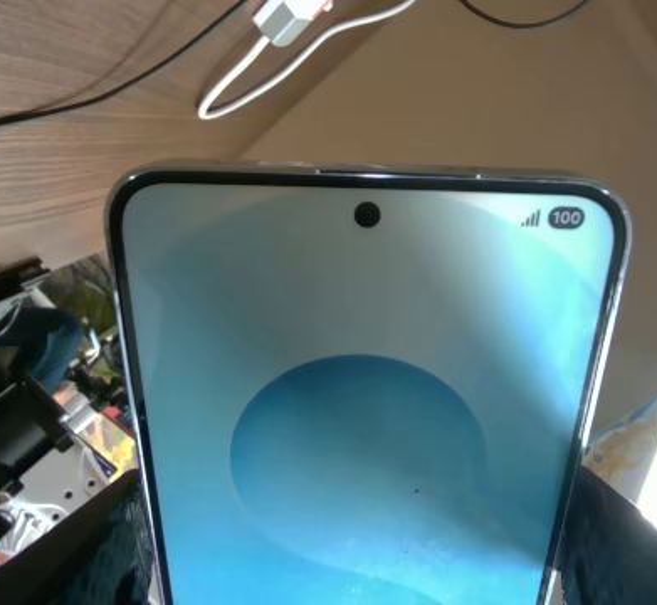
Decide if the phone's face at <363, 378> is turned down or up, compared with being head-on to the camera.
Down
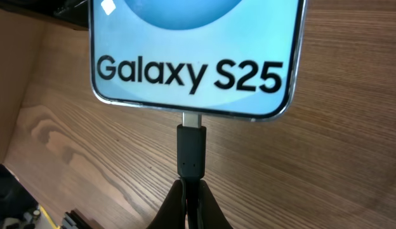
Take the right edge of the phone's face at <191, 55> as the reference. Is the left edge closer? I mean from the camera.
No
